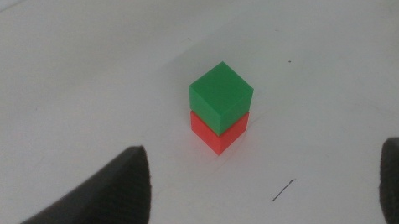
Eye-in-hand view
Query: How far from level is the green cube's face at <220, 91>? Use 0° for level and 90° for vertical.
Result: 12°.
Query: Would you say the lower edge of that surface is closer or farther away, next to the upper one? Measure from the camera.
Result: Closer.
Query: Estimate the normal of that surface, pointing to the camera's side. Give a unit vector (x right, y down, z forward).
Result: (0.01, -0.31, -0.95)
